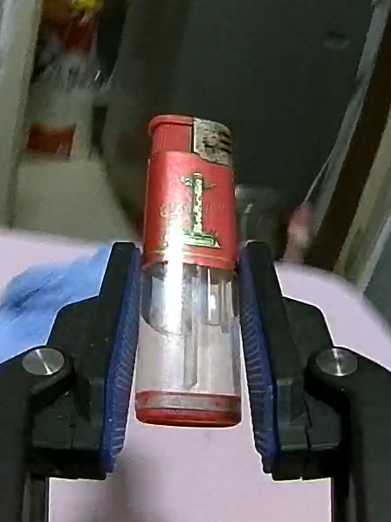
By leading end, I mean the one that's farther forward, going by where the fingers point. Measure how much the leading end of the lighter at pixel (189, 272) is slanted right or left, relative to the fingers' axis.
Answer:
2° right.
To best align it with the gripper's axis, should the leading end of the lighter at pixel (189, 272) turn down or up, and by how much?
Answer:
Turn it 36° down.
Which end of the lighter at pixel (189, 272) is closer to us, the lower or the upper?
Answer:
Lower.
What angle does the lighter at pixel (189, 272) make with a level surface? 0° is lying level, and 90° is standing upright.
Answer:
35°.
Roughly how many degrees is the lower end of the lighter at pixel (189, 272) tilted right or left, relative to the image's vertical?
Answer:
2° left.
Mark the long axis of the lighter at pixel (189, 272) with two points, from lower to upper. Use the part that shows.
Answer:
(185, 428) and (194, 114)
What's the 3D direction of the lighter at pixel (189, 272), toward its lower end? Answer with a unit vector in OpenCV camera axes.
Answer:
x=-0.02, y=0.91, z=-0.41
